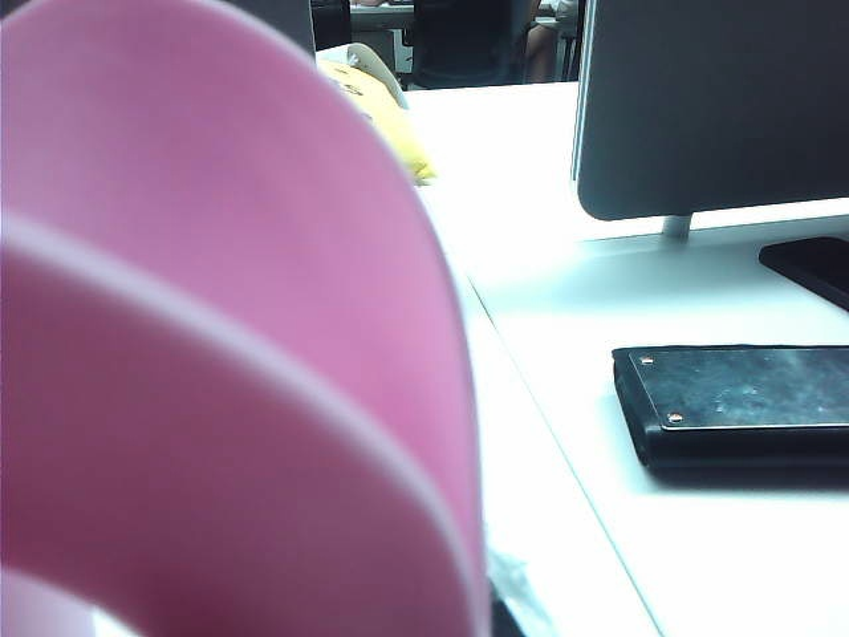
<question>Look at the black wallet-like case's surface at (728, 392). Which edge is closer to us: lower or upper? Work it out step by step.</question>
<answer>Normal (right, down, forward): x=-0.04, y=-0.85, z=-0.53
Result: lower</answer>
